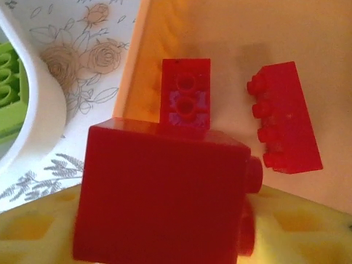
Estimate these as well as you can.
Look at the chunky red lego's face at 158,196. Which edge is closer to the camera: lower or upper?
upper
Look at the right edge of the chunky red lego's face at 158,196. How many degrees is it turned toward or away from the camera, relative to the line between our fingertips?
2° toward
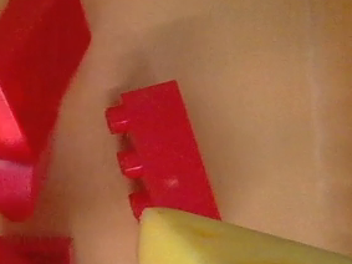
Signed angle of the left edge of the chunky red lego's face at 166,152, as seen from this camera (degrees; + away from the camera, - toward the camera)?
-6
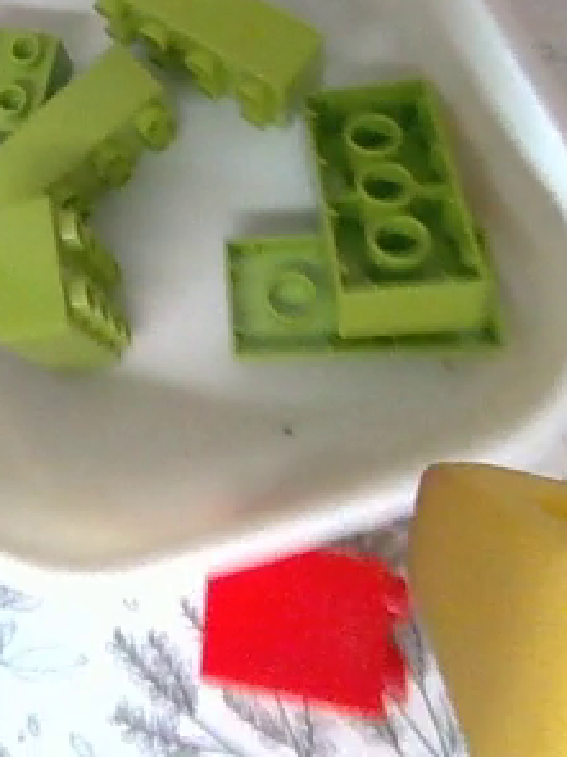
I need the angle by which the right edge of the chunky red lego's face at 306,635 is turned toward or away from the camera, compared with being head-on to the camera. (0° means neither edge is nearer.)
1° toward
